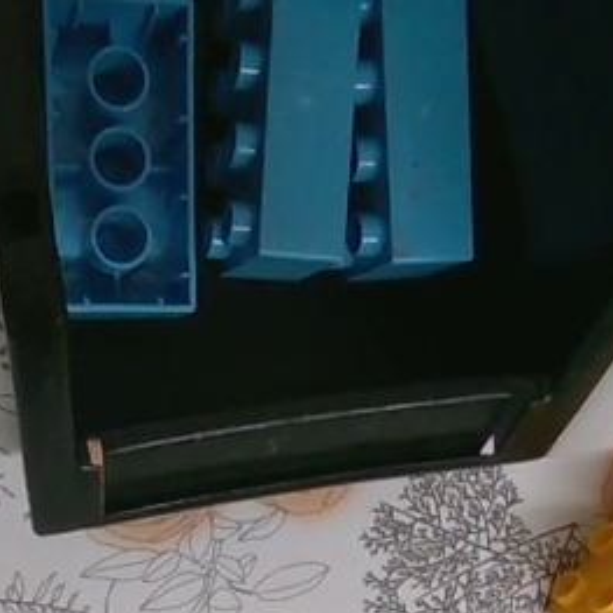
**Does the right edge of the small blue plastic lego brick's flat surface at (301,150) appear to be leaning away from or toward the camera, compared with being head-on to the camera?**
Away

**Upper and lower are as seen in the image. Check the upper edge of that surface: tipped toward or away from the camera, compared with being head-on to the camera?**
Away

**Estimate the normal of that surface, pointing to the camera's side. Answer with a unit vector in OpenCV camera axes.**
x=0.32, y=-0.11, z=-0.94

